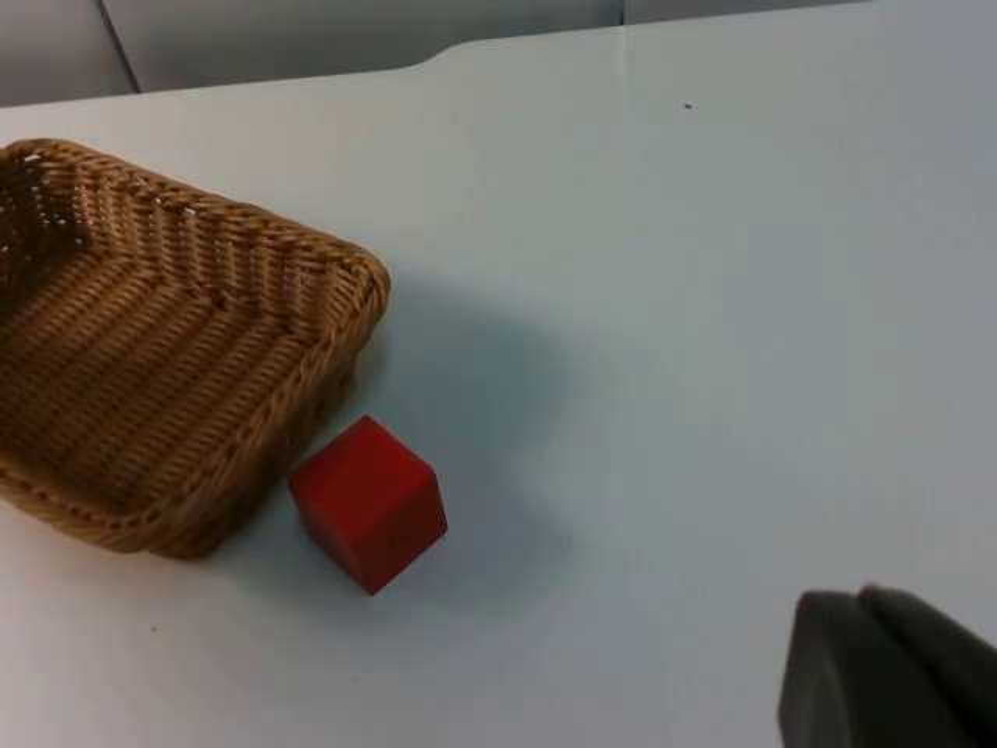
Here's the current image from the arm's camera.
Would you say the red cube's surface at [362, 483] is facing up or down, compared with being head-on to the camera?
up
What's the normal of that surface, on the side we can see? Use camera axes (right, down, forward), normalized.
x=-0.08, y=-0.66, z=-0.75
